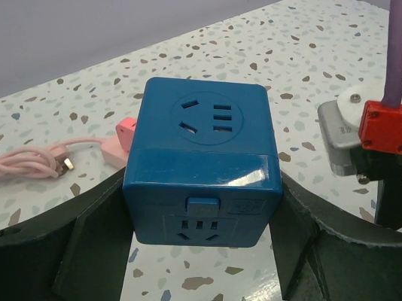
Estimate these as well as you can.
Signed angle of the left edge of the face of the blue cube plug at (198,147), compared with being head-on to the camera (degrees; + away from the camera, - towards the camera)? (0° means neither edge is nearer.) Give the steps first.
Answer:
Normal (right, down, forward): [0.04, -0.58, -0.81]
Result: -2
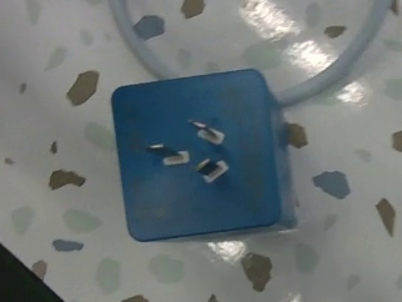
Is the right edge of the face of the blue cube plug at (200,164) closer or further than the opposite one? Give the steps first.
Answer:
Normal (right, down, forward): [-0.30, -0.18, -0.94]
Result: closer
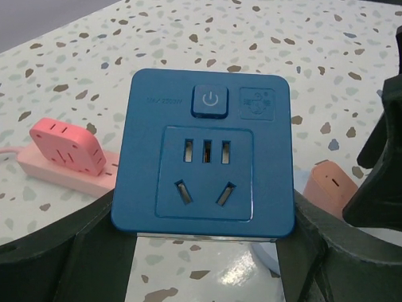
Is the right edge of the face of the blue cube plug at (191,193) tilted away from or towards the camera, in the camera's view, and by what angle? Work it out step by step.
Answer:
Normal (right, down, forward): [-0.04, -0.31, -0.95]
Result: towards the camera by 4°
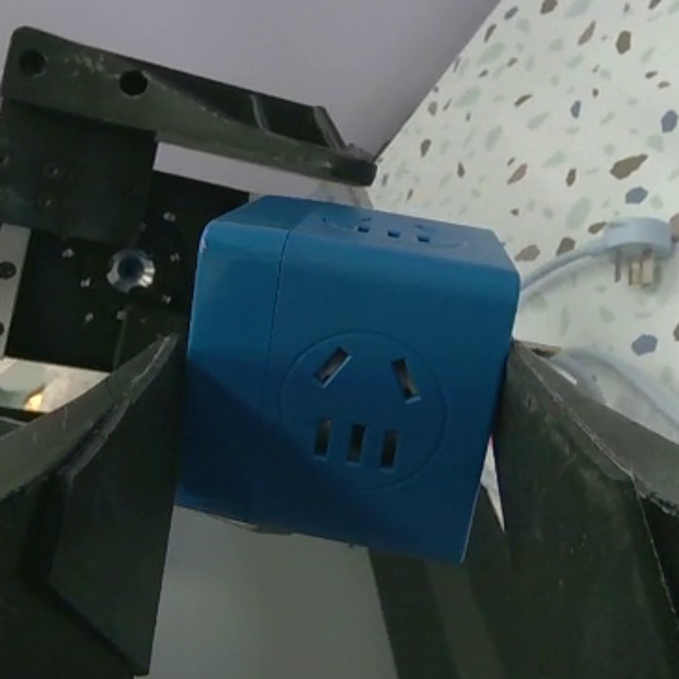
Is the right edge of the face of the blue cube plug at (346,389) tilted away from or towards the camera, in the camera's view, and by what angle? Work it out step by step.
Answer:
Normal (right, down, forward): [-0.08, 0.29, -0.95]
Result: towards the camera by 4°
